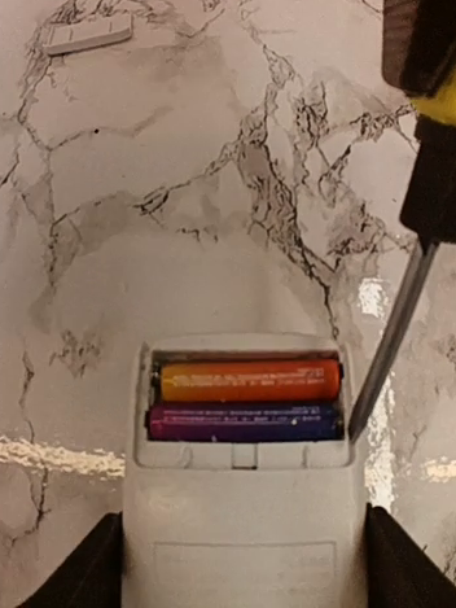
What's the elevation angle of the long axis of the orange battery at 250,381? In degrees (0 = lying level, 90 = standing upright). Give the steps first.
Ends: right 339,379; left 161,381
Axis, left to right (right, down, forward): [1.00, -0.02, -0.05]
Up: [-0.02, -0.42, -0.91]
Result: 2 degrees
